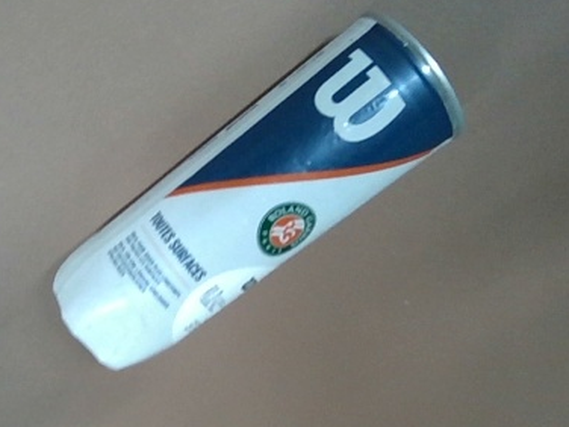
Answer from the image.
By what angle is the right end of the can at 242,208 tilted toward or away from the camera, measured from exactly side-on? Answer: Toward by 3°
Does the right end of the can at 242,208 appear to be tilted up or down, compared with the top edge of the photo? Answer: Up
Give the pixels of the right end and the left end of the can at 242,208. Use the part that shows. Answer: 430,54 and 79,342
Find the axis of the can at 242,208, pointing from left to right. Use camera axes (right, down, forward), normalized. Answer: (0.78, -0.63, 0.00)
